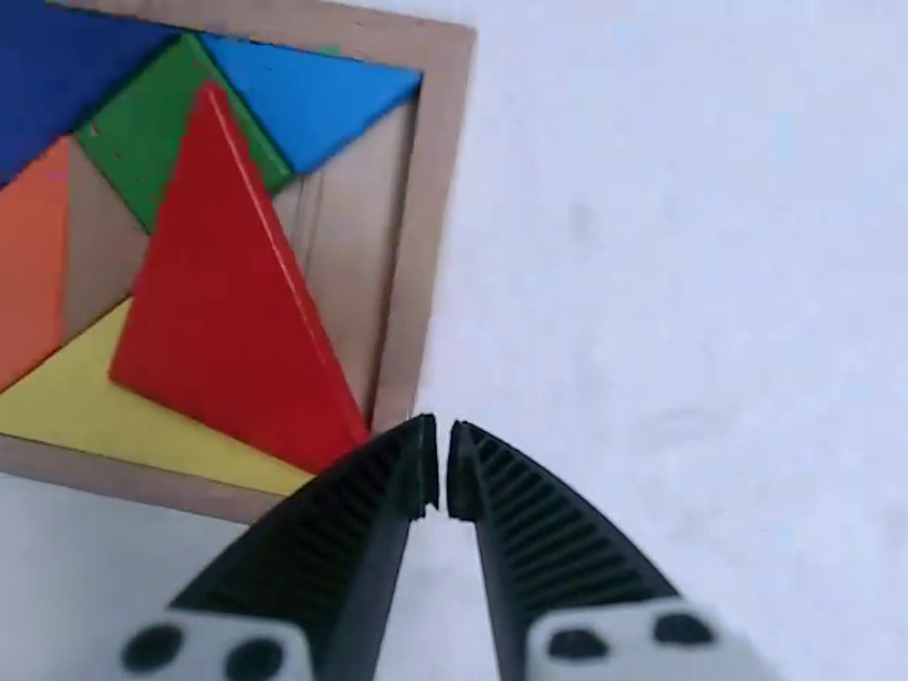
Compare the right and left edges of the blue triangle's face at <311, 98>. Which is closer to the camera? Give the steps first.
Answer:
Normal (right, down, forward): (-0.13, 0.16, -0.98)
Result: the right edge
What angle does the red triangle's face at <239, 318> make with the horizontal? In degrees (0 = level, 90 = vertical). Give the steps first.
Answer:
Normal (right, down, forward): (-0.23, 0.29, -0.93)
Up: (-0.09, 0.22, -0.97)
Result: 9 degrees
